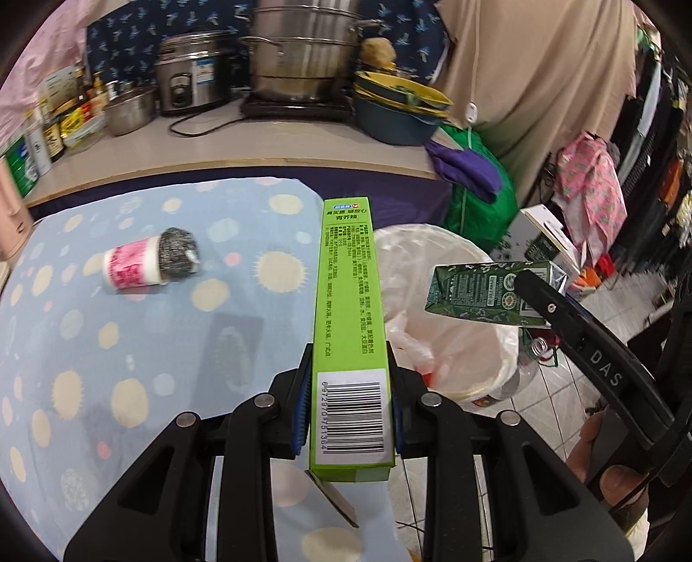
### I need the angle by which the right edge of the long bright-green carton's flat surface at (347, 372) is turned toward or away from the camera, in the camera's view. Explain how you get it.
Normal (right, down, forward): [-0.12, -0.66, -0.74]
Result: toward by 7°

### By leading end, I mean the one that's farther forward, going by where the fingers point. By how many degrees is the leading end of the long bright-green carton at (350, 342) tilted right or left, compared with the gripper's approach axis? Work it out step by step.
Ends: upper (348, 197); lower (352, 485)
Axis, lower to upper (right, down, forward): [0.00, -0.75, 0.66]
Fingers: [-0.01, -0.27, 0.96]
Result: 0°

